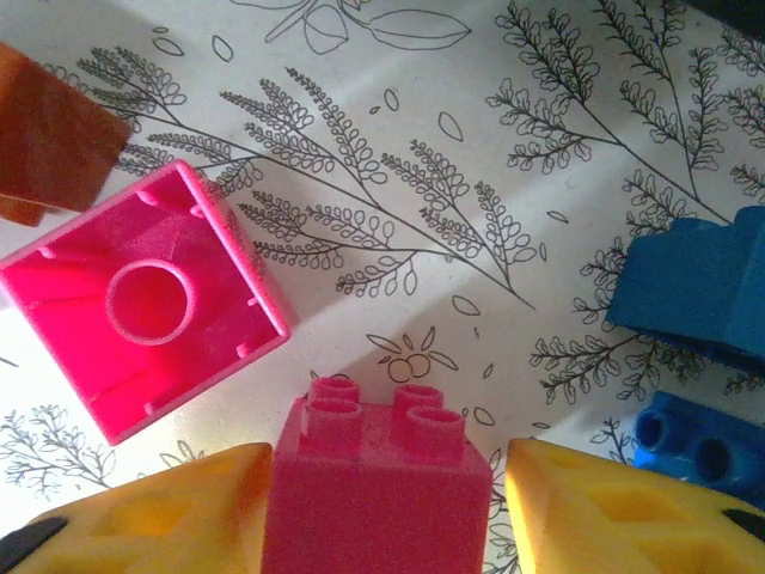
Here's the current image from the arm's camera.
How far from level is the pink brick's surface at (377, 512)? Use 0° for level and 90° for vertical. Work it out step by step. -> Normal (right, down, forward): [0.04, 0.03, -1.00]
Up: [0.08, 0.03, -1.00]
Result: 2 degrees
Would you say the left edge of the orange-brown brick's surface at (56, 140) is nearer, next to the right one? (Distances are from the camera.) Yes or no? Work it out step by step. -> Normal (right, down, forward): [0.90, 0.43, 0.10]
Result: Yes
